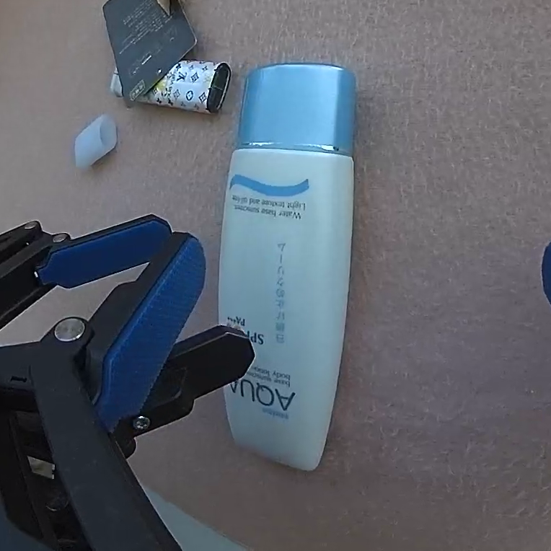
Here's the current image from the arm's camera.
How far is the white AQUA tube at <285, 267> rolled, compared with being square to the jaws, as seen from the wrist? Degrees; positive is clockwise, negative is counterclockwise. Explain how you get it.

Ends: upper <301, 63>; lower <281, 469>
Axis, lower to upper (right, down, forward): x=0.06, y=-0.98, z=-0.17
Fingers: x=0.19, y=-0.58, z=0.79
Result: 4

